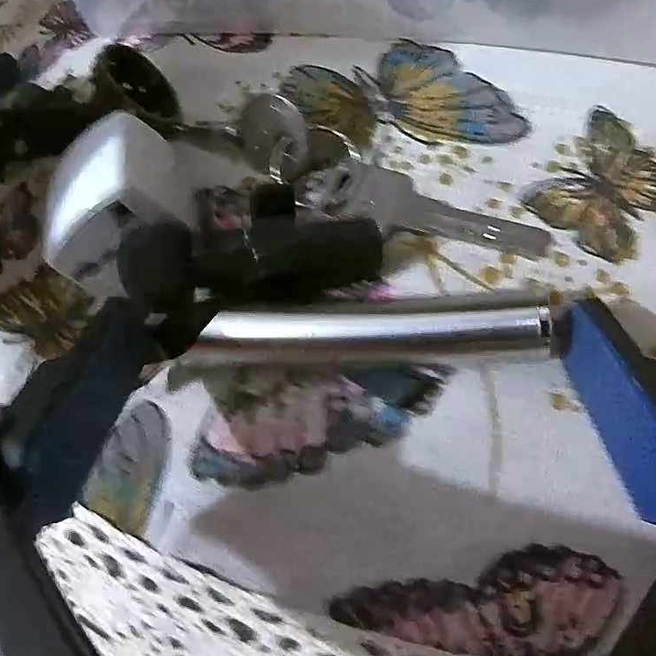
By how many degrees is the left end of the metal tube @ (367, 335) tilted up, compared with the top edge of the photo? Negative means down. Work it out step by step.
Ends: left (181, 337); right (552, 318)
Result: -3
